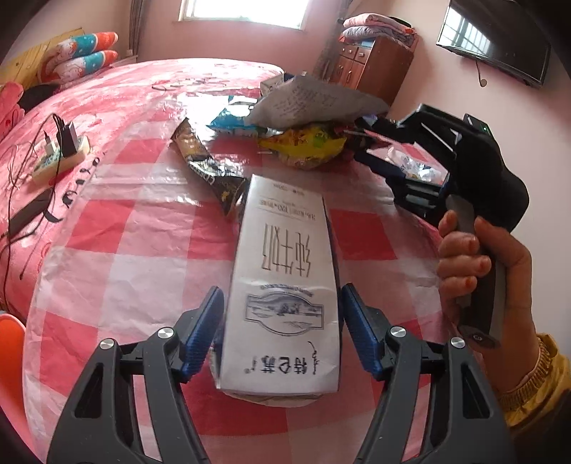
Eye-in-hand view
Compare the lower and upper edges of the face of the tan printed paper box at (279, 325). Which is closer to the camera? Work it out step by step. Normal (right, down, forward): [0.26, -0.56, -0.79]
Result: Lower
